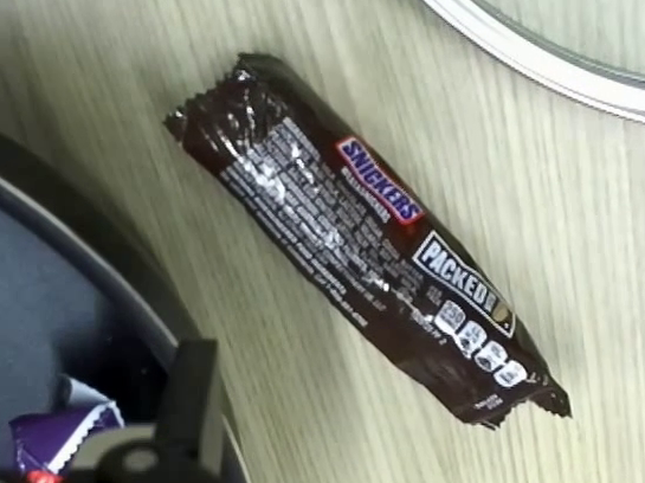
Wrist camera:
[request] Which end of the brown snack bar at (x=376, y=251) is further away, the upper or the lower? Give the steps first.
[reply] Ends: upper (x=212, y=72); lower (x=544, y=435)
Axis, lower to upper (right, down, forward): (-0.65, -0.70, -0.29)
Result: Lower
